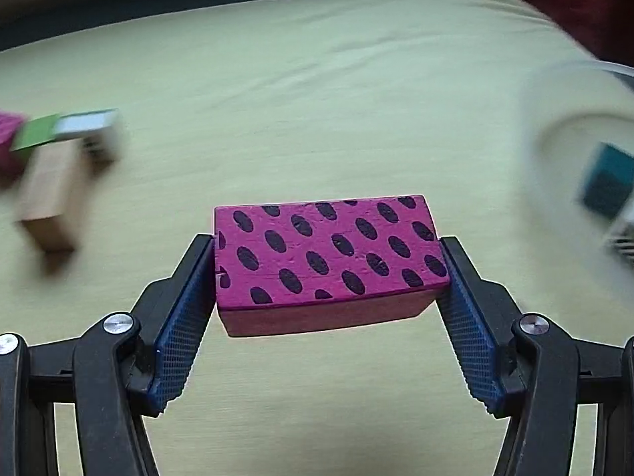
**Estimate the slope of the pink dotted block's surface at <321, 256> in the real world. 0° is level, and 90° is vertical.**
10°

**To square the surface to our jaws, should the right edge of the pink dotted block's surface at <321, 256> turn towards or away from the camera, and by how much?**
turn it 6° towards the camera

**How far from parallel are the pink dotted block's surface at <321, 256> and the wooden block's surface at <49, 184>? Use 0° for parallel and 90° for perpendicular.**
9°

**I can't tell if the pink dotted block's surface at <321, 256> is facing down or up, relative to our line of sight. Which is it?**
up

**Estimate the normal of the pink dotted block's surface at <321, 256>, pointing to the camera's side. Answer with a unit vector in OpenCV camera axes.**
(0.11, -0.44, -0.89)

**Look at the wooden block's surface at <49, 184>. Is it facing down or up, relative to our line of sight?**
up

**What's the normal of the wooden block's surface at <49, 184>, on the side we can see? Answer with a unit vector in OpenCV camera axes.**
(0.00, -0.55, -0.84)

